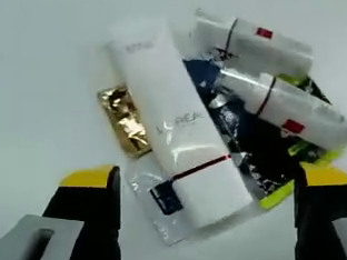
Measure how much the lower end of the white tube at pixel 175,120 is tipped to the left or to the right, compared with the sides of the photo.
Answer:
25 degrees to the right.
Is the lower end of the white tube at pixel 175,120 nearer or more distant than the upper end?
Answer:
Nearer.
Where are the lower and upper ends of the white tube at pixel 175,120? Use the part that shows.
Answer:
224,217 and 132,19
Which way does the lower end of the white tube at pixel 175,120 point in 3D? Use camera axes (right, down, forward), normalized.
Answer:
x=0.37, y=0.84, z=-0.40
